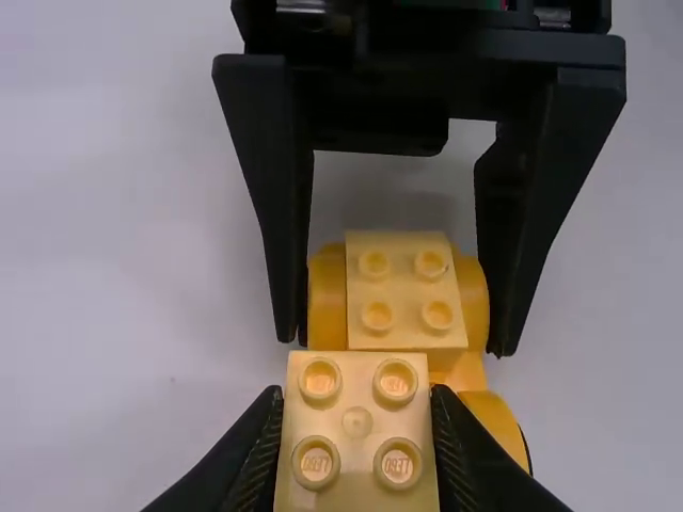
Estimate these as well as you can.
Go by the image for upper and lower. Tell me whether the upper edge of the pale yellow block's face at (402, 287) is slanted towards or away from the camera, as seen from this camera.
away
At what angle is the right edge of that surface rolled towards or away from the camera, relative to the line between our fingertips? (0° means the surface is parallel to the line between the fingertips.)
away by 1°
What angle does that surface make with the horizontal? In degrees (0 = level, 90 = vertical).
5°
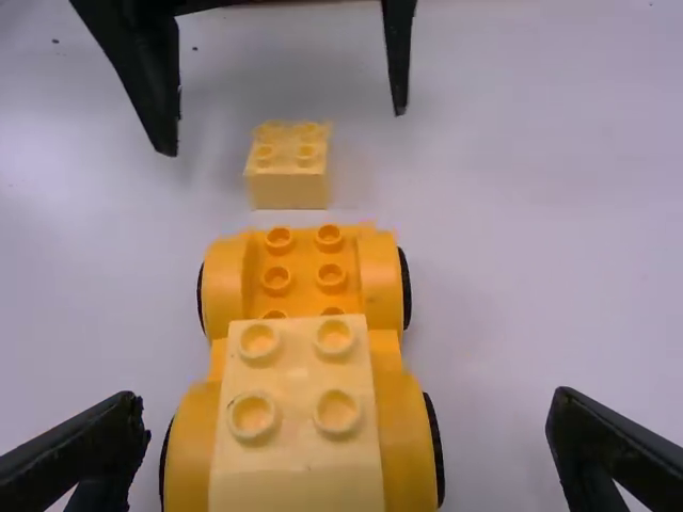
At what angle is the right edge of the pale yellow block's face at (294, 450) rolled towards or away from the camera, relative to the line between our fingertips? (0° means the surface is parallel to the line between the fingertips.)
0°
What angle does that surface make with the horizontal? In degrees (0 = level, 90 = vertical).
4°
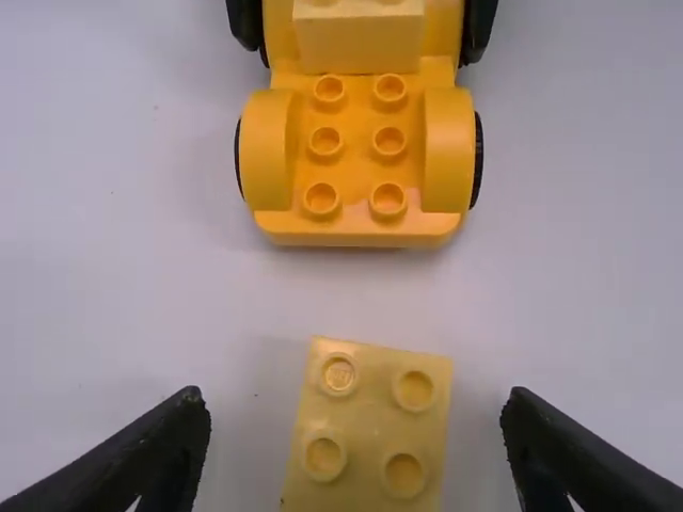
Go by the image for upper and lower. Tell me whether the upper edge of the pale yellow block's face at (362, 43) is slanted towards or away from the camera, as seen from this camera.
towards
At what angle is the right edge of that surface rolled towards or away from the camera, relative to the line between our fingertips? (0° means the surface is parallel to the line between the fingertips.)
towards by 4°
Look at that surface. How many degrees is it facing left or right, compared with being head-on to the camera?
left by 3°
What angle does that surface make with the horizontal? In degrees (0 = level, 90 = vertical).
81°
